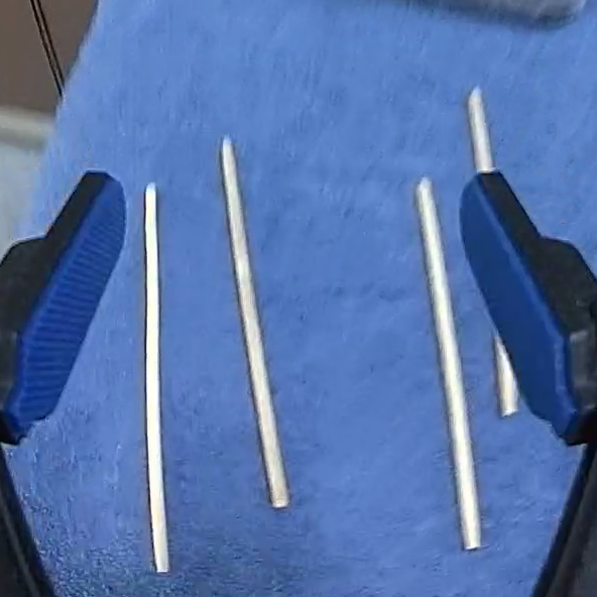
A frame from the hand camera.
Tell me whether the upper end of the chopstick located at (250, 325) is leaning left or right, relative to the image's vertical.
Left.
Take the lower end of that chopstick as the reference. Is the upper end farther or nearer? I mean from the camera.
Farther.
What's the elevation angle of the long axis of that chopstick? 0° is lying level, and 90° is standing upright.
0 degrees.
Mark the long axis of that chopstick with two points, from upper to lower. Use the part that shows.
(225, 137) and (281, 508)
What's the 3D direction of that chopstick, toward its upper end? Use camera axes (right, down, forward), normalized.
x=-0.17, y=-0.93, z=0.33
